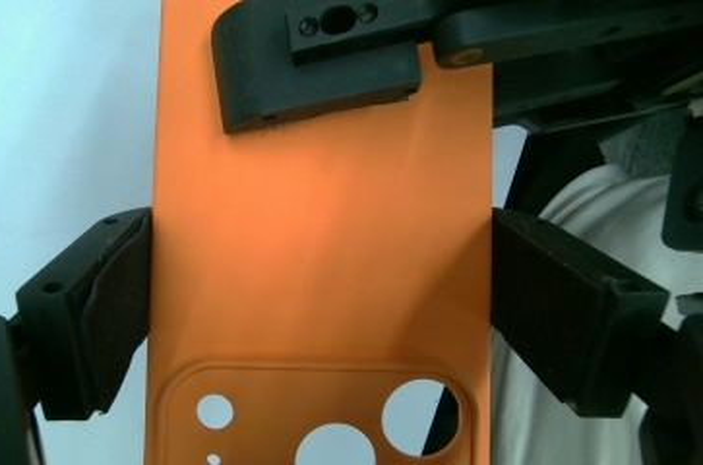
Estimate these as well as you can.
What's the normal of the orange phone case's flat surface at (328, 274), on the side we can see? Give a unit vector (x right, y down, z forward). x=0.11, y=0.04, z=-0.99
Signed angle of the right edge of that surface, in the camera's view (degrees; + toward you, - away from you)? -3
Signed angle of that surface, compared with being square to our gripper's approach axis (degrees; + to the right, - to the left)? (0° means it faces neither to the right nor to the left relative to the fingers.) -2
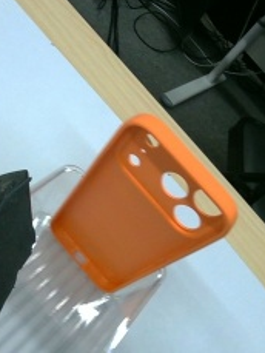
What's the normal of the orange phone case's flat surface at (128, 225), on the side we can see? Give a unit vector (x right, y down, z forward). x=-0.56, y=0.48, z=-0.67
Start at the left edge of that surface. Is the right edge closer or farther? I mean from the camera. closer
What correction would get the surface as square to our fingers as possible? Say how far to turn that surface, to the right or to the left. turn it right by 36°
